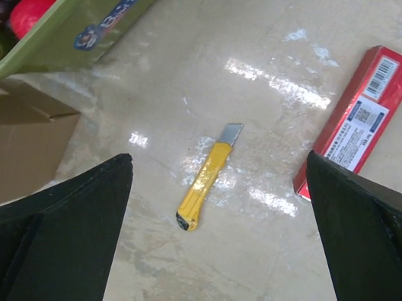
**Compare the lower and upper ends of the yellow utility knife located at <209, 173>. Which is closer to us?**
upper

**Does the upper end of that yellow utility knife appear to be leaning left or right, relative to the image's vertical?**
right

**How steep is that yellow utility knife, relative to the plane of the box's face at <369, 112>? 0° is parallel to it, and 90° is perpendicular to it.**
5 degrees

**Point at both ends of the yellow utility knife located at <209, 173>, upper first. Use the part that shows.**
<236, 121> and <179, 227>

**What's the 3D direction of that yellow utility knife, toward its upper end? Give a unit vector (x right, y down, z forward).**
x=0.46, y=-0.87, z=-0.20

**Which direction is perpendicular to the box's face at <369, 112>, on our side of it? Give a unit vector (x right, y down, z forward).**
x=-0.19, y=0.21, z=-0.96

